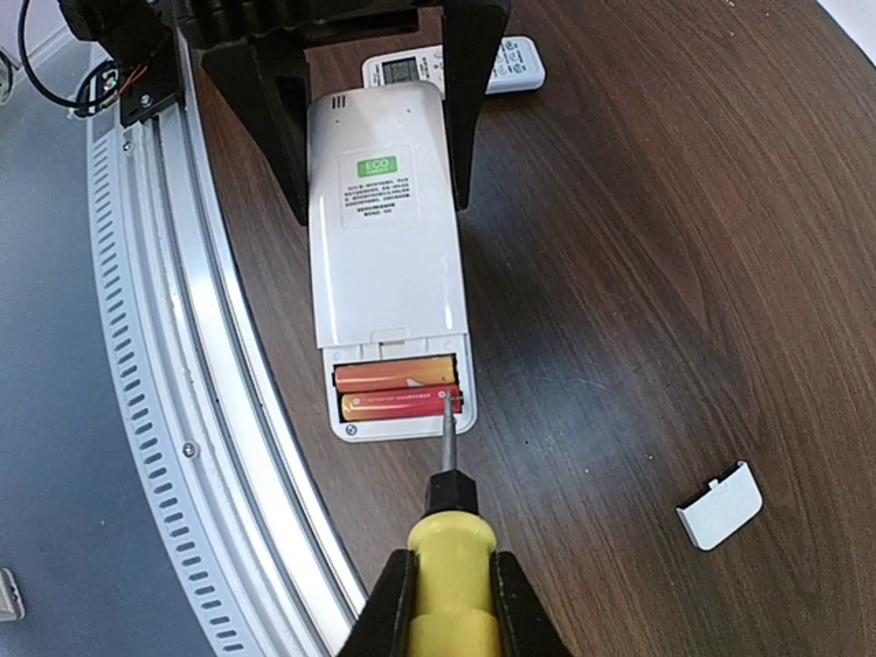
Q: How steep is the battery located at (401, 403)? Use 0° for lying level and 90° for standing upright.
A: 1 degree
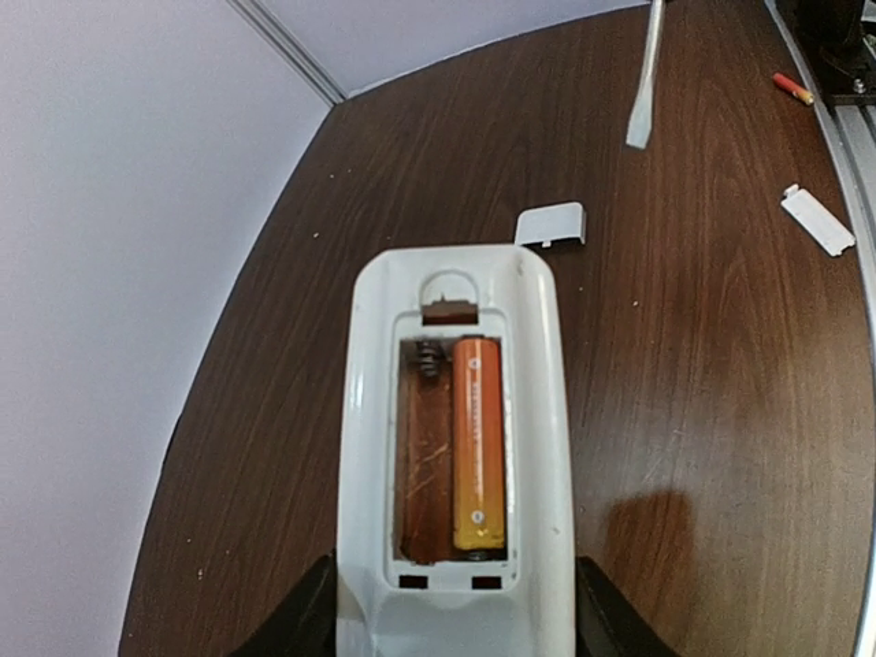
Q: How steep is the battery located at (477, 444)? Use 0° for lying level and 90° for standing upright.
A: 6 degrees
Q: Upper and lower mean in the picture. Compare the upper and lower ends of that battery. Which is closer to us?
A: lower
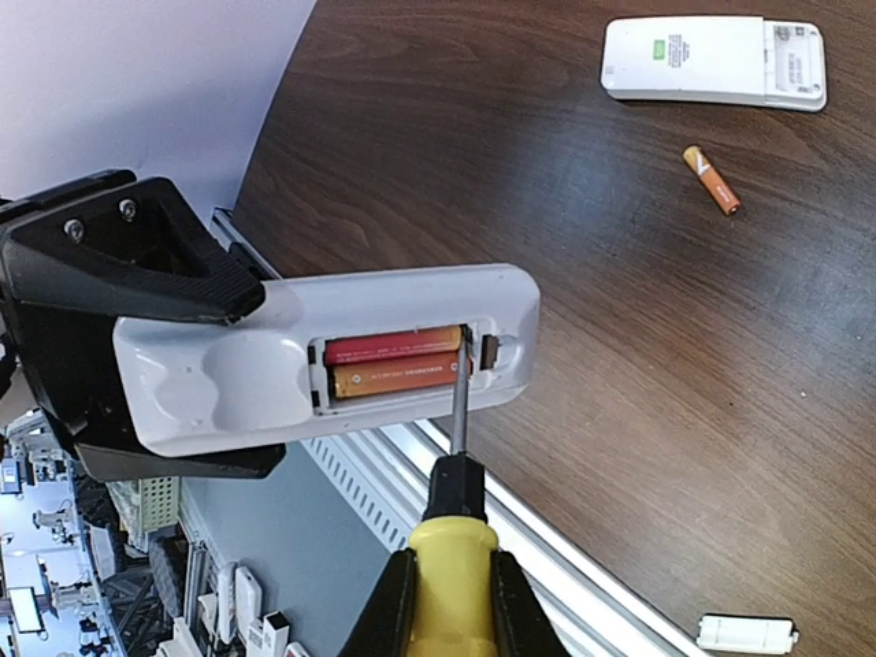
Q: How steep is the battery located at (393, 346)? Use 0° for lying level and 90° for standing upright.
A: 63 degrees
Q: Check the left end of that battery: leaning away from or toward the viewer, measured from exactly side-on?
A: toward
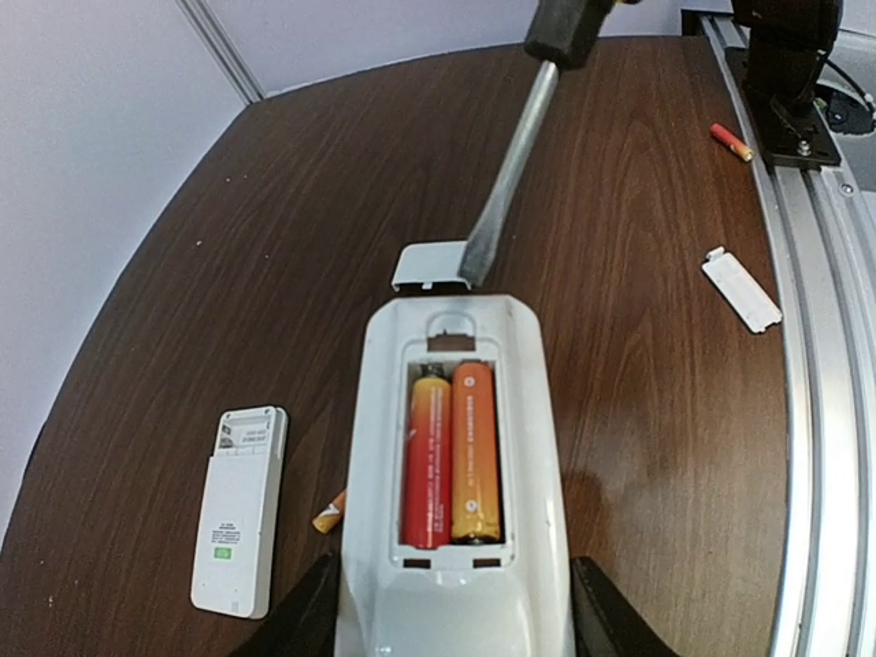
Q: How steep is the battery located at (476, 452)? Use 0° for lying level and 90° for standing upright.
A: 7 degrees
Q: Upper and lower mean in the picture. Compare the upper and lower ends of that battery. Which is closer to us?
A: lower
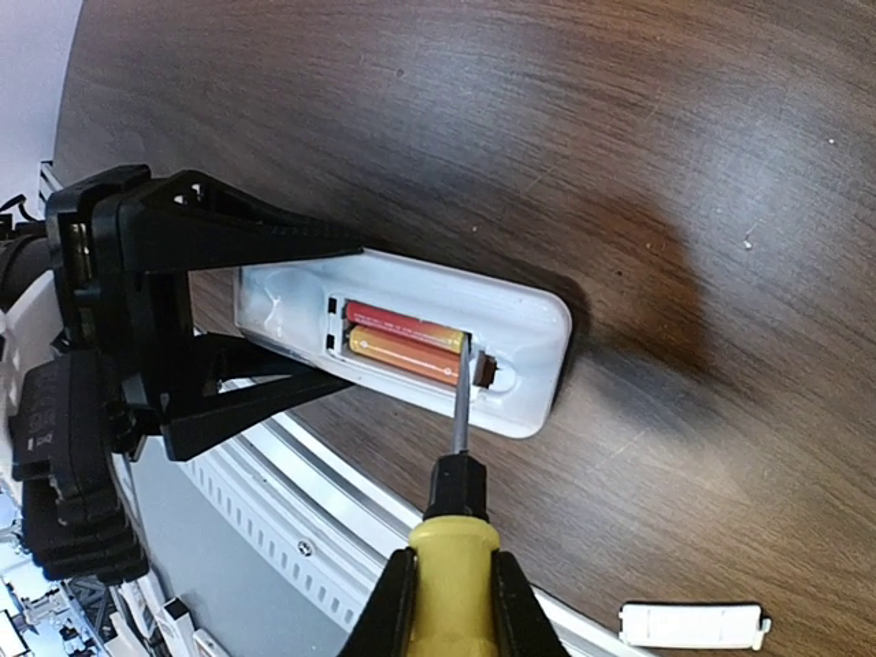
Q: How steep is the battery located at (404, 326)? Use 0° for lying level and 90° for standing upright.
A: 11 degrees
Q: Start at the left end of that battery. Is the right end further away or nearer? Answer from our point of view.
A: nearer
